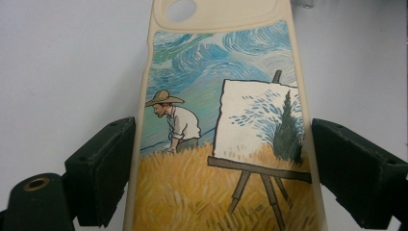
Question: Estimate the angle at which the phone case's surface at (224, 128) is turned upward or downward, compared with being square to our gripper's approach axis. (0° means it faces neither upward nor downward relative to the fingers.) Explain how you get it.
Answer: Normal (right, down, forward): [-0.01, -0.38, -0.92]
Fingers: [0.00, -0.30, 0.95]
Result: 40° up

